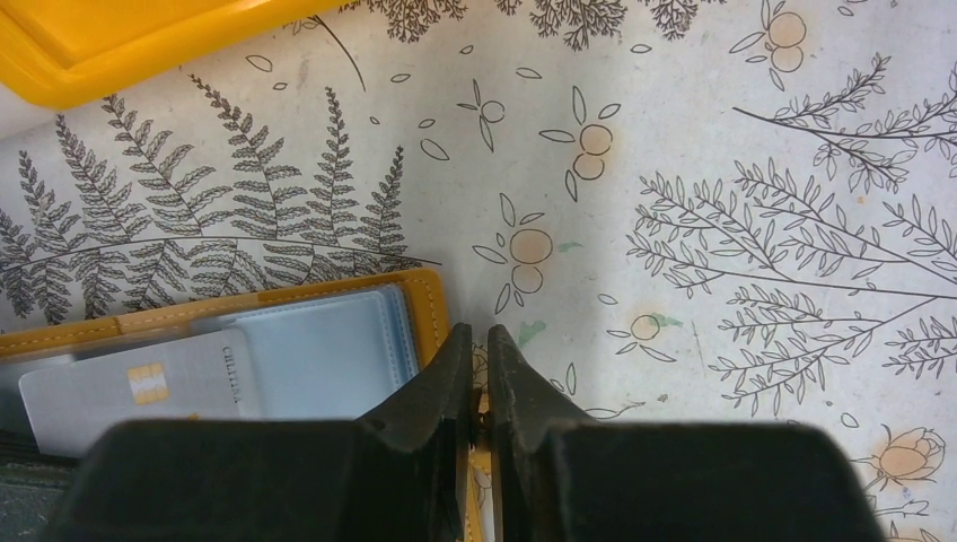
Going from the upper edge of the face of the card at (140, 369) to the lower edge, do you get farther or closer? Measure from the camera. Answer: Farther
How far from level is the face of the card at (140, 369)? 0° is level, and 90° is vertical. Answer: 10 degrees
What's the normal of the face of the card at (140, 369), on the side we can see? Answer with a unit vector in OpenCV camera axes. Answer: (0.11, 0.09, -0.99)
